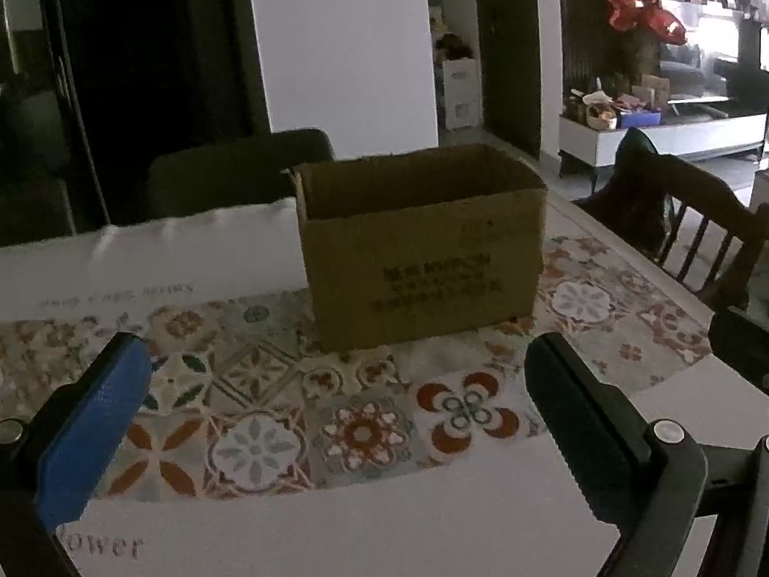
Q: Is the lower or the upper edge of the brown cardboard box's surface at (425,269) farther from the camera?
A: the lower edge
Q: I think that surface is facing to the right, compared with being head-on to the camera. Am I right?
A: yep
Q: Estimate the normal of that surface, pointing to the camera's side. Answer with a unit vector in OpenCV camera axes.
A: x=0.17, y=0.58, z=-0.80
